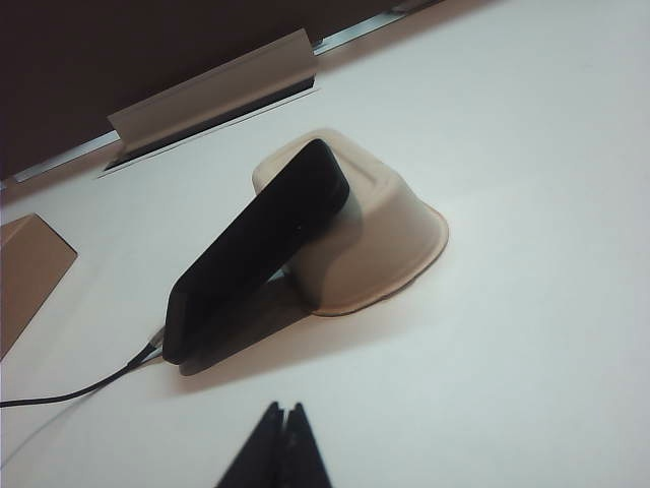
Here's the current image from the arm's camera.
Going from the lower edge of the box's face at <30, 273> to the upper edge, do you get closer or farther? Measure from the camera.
farther
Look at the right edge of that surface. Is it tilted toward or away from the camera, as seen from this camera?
away
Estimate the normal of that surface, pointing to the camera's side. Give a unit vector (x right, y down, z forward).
x=0.90, y=-0.26, z=-0.34
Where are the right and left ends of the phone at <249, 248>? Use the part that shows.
<341, 159> and <150, 345>
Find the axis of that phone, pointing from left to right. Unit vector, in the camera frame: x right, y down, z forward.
x=0.70, y=-0.63, z=-0.33
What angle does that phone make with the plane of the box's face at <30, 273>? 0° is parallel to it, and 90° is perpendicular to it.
65 deg
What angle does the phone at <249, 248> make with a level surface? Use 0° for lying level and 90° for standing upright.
22 deg
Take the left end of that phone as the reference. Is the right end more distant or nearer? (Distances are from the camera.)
nearer
